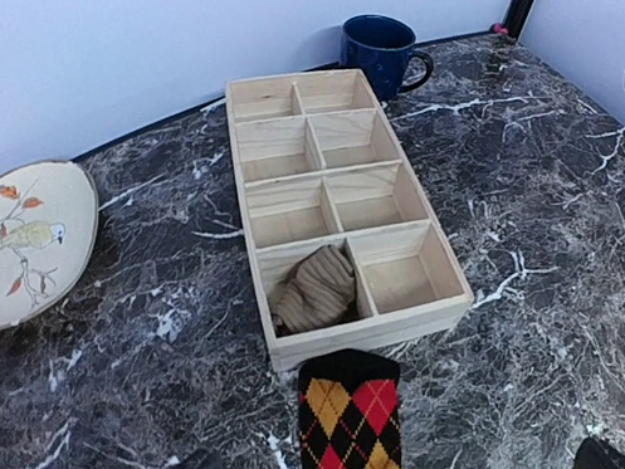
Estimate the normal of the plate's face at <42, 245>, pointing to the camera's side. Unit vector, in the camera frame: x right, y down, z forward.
x=0.02, y=-0.58, z=-0.82
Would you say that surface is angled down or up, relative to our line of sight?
up
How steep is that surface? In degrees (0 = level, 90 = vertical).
1 degree
